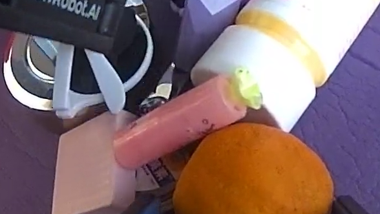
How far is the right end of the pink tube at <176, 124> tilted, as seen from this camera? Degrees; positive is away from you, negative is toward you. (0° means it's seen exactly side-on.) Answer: -25
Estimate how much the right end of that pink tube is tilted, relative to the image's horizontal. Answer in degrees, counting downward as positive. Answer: -27
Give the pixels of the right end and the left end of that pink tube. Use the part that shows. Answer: <239, 92> and <114, 157>
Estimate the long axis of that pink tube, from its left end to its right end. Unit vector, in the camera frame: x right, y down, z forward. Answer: (0.82, -0.43, -0.38)
